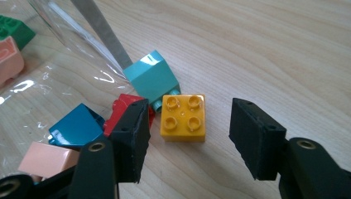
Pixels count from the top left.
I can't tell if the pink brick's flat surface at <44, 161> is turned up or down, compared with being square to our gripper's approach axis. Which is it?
up
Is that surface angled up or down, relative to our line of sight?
up
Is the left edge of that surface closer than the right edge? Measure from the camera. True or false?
false
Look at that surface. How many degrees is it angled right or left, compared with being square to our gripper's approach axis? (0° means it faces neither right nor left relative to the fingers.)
left by 11 degrees
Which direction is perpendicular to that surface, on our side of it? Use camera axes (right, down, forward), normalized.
x=-0.13, y=-0.42, z=-0.90
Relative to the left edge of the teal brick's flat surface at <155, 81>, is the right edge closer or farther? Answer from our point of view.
farther
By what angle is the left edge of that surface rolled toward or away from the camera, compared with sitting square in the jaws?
toward the camera by 17 degrees
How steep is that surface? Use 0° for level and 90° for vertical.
46 degrees
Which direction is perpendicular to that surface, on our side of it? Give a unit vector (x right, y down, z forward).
x=0.29, y=0.21, z=-0.93
